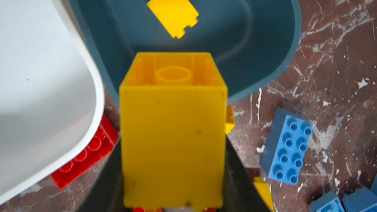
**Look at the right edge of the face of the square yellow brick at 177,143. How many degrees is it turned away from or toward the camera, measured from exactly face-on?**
1° away

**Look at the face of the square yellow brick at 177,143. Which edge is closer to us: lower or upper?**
Upper

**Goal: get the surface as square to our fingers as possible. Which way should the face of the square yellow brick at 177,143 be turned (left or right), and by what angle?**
Turn it 1° right

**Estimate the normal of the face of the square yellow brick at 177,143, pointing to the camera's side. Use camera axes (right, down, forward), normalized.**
(0.06, 0.44, -0.90)

